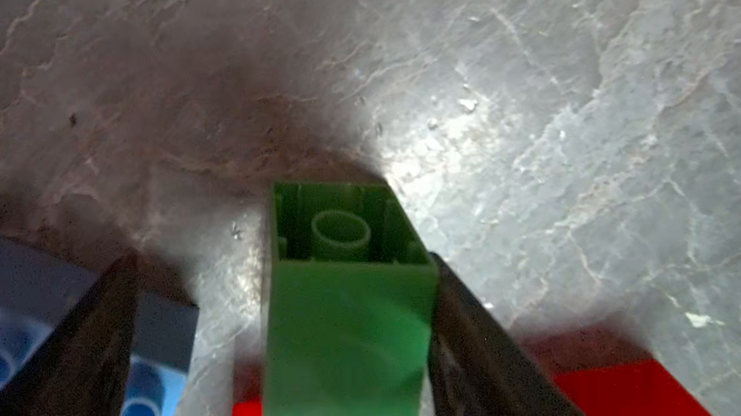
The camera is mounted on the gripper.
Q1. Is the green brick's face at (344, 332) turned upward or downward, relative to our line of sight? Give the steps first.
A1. Normal (right, down, forward): [0.22, 0.48, -0.85]
Result: down

